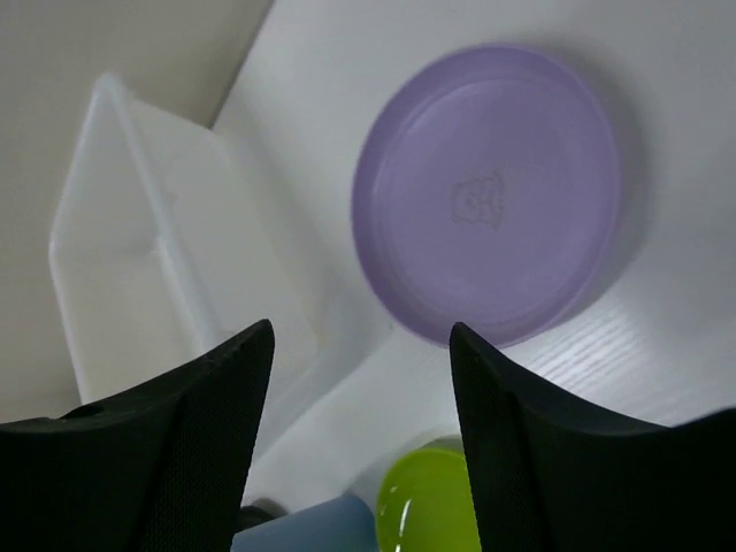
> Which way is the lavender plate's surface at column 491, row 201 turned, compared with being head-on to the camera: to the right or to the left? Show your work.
Normal (right, down, forward): (-0.68, 0.02, -0.73)
Result: left
